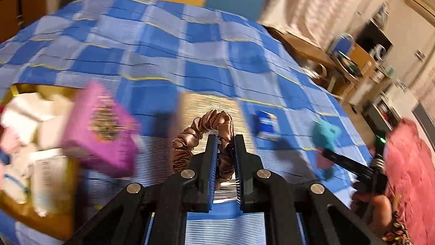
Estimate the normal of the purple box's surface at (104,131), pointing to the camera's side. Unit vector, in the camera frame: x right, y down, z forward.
[0.93, -0.32, -0.20]
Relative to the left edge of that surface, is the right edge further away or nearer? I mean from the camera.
Further away
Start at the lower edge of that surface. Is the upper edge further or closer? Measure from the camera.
Further
